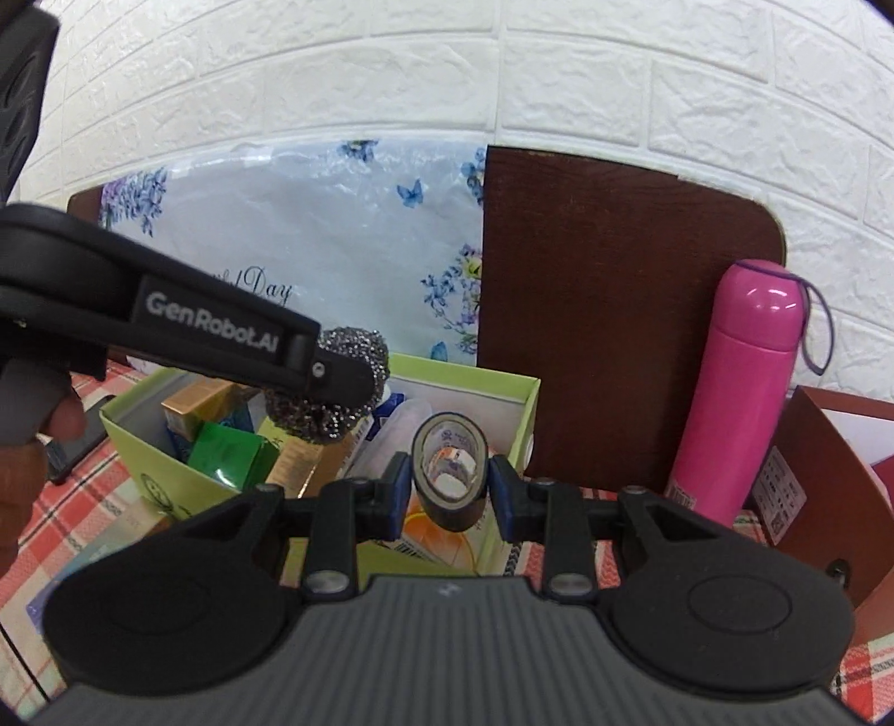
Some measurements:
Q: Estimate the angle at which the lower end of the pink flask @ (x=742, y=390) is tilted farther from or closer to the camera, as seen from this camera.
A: Farther by 20°
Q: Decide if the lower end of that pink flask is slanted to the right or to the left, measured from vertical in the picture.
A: Left
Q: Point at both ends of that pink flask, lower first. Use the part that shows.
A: (x=700, y=515) and (x=765, y=261)
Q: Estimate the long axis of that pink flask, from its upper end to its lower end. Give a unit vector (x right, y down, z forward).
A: (-0.01, 0.94, 0.35)
